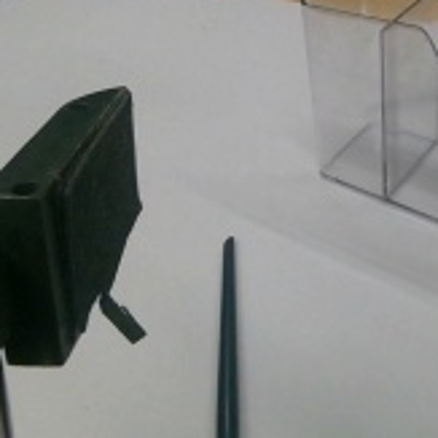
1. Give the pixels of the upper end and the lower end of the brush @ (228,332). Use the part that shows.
(228,237) and (228,436)
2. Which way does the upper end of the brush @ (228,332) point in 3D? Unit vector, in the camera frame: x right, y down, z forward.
[0.01, -0.69, 0.72]
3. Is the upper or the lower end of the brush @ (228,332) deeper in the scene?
upper
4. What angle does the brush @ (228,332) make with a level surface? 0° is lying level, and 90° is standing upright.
0°
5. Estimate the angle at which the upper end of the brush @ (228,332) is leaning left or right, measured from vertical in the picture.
0°
